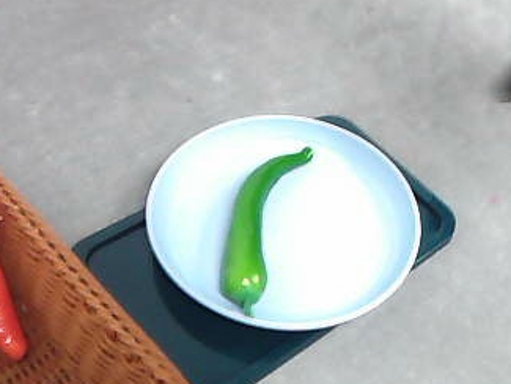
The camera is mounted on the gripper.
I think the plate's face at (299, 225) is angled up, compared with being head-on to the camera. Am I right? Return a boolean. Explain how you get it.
Normal (right, down, forward): [0.03, -0.65, -0.76]
Result: True
